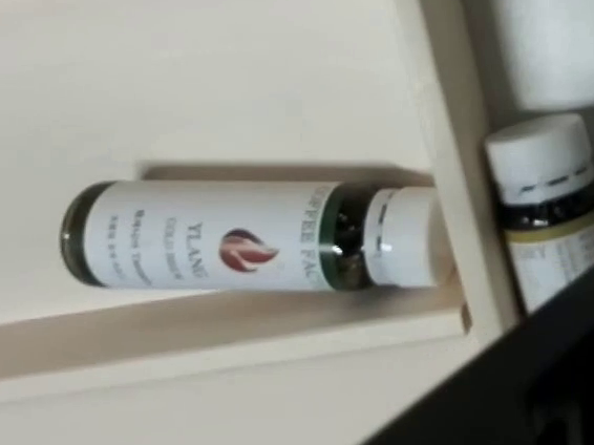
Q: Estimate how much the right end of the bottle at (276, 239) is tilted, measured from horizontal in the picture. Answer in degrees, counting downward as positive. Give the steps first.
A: Ends: right (452, 239); left (60, 238)
Result: 0
